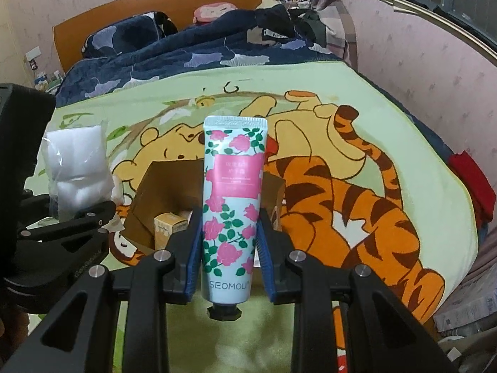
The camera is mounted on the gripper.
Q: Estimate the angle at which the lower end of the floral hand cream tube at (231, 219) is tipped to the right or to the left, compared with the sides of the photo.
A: 4 degrees to the left.
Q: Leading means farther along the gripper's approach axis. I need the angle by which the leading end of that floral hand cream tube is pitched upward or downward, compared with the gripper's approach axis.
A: 62 degrees upward.
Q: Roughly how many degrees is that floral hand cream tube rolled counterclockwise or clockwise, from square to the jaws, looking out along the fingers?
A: 4 degrees clockwise.
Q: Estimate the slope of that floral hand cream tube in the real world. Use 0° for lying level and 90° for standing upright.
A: 29 degrees.
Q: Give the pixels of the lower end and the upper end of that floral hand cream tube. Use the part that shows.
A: (224, 320) and (237, 116)
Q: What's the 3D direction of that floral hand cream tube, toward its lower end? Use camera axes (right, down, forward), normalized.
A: [-0.05, 0.99, -0.10]
